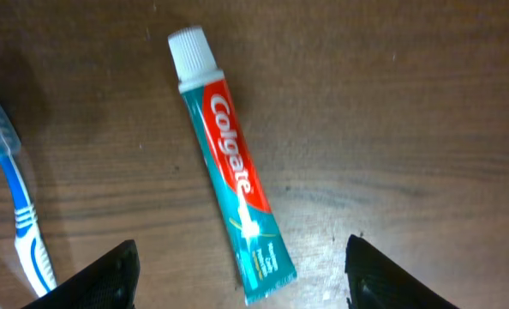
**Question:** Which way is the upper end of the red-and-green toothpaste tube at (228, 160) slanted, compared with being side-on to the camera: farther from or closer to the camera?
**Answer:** closer to the camera

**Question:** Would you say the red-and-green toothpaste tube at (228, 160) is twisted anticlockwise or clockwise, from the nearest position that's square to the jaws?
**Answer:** anticlockwise

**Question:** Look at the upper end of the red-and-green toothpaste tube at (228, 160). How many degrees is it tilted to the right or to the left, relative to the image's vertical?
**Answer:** to the left by 19 degrees

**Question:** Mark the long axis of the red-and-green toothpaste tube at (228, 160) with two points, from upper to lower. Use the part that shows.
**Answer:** (183, 29) and (275, 294)

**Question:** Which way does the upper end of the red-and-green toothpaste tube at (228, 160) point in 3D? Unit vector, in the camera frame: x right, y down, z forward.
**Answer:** [-0.29, -0.91, -0.31]

